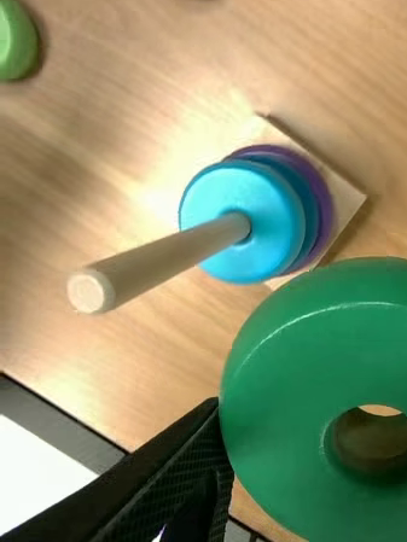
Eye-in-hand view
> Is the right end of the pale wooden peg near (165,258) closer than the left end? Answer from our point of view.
no
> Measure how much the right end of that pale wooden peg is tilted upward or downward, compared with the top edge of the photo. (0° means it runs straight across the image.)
up by 25°
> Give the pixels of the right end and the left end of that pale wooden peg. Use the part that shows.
(248,219) and (71,301)
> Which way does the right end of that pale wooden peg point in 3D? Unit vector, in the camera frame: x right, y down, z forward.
[0.41, -0.26, 0.87]
